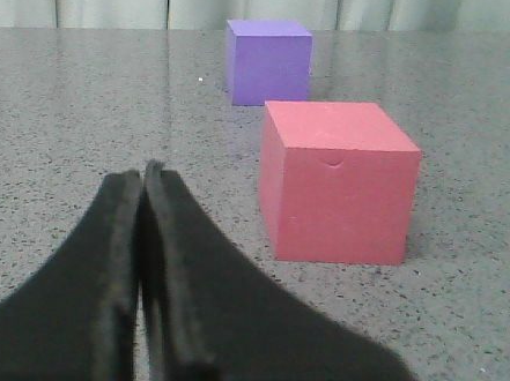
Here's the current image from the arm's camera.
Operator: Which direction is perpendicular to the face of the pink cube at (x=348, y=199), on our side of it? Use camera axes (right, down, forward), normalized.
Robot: [0.10, 0.50, -0.86]
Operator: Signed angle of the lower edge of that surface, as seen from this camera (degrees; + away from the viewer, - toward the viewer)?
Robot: 31
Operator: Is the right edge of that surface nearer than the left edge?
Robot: No.
